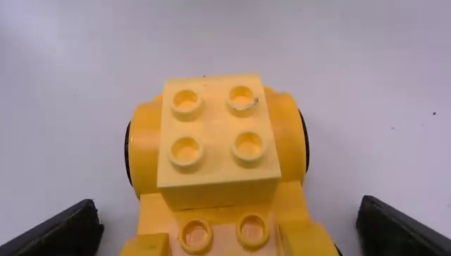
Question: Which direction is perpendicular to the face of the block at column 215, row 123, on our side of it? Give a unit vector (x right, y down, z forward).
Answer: x=-0.03, y=-0.50, z=-0.87

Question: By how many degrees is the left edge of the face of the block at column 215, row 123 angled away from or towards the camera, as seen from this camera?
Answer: away by 4 deg

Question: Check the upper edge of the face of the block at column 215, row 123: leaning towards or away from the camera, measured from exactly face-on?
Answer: away

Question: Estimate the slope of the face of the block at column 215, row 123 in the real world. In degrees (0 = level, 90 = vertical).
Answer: 3 deg

